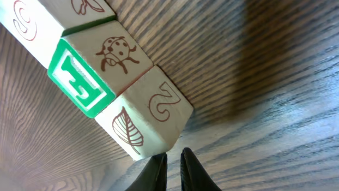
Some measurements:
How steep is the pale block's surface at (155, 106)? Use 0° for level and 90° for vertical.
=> 84°
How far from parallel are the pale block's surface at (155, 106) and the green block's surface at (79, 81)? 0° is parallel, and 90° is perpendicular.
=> 81°
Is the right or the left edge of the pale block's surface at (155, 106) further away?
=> The right edge
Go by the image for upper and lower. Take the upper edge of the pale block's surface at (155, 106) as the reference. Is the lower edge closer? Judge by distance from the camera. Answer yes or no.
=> Yes
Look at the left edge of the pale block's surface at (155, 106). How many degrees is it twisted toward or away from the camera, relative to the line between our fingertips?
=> Toward the camera by 37°
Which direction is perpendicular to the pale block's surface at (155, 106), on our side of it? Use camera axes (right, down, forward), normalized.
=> [0.59, -0.36, -0.72]
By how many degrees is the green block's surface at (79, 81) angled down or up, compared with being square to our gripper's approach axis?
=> Down by 7°
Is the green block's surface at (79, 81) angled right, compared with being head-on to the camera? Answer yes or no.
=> No
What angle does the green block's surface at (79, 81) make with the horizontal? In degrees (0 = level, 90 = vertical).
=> 3°
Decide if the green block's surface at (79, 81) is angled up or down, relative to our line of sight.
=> Down
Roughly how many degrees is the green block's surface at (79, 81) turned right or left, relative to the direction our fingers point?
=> Left by 21°
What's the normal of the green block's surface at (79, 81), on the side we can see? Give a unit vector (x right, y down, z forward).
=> [-0.38, 0.51, -0.77]
